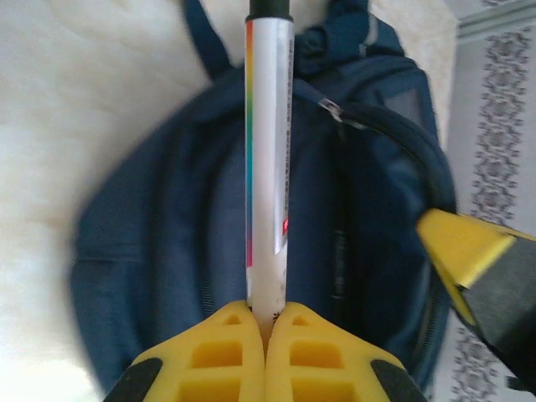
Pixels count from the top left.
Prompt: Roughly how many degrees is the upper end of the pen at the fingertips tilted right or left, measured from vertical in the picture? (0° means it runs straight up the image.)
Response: 1° right

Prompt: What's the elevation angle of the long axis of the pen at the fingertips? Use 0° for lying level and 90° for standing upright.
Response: 7°

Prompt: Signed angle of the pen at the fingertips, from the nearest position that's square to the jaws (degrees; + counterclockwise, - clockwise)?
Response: 0

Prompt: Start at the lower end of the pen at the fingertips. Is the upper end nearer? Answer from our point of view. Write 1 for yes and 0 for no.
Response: 1

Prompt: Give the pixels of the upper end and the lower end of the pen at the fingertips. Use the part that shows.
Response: (x=269, y=0) and (x=265, y=344)

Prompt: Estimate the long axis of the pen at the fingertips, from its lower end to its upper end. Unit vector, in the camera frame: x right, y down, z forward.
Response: [0.01, -0.97, -0.24]

